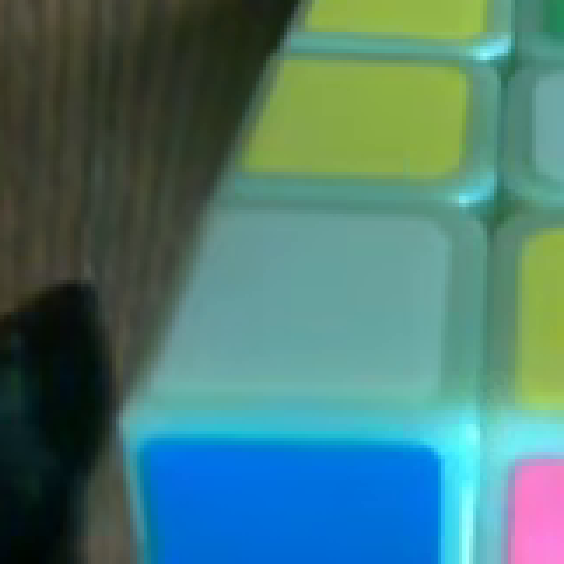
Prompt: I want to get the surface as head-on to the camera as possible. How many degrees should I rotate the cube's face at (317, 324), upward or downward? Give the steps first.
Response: Normal (right, down, forward): (-0.04, -0.75, -0.66)
Result: turn it 47 degrees downward

